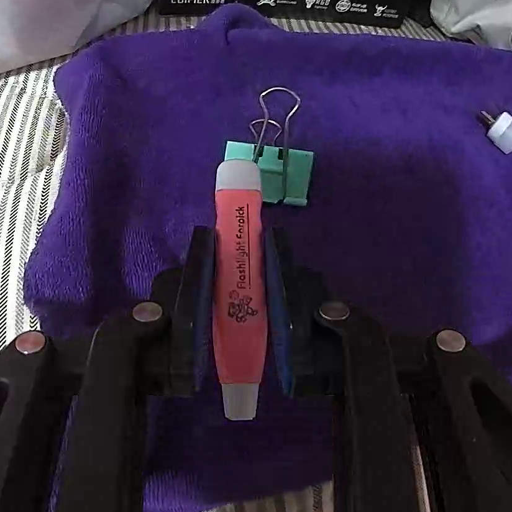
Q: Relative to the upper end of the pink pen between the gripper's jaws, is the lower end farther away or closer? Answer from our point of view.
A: Closer
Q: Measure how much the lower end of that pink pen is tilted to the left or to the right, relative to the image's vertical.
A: 1° right
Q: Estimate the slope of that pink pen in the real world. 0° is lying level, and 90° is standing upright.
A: 5°
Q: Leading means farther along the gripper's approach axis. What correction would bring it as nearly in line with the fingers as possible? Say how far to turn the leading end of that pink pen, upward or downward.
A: Turn it 42° down
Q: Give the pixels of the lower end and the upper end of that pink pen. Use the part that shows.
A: <240, 419> and <237, 159>
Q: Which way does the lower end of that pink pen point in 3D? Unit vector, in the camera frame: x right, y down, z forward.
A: x=0.03, y=0.96, z=-0.26
